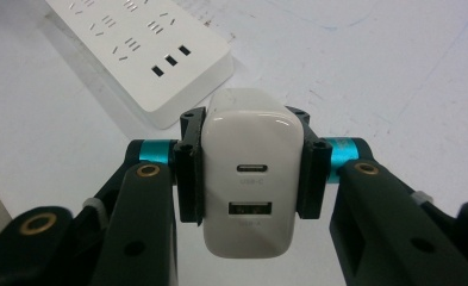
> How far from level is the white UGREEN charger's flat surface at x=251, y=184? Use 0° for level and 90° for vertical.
42°.
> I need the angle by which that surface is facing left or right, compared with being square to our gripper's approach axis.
Left by 2°.
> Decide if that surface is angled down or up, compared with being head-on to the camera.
Down.
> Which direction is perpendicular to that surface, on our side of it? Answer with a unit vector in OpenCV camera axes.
x=0.02, y=0.31, z=-0.95
